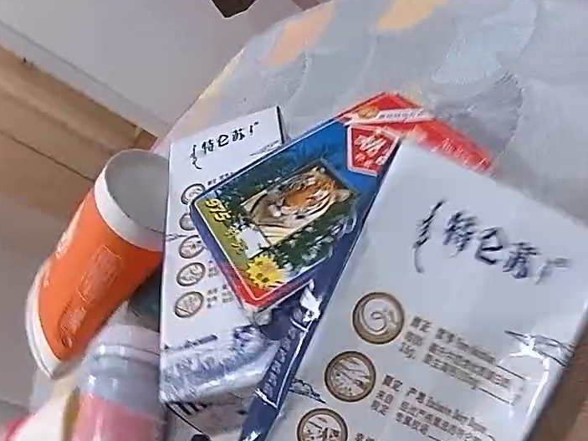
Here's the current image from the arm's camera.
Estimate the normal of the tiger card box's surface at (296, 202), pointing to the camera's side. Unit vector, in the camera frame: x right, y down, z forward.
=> x=-0.28, y=-0.66, z=-0.70
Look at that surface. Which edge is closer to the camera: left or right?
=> right
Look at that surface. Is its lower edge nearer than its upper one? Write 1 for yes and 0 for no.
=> 1
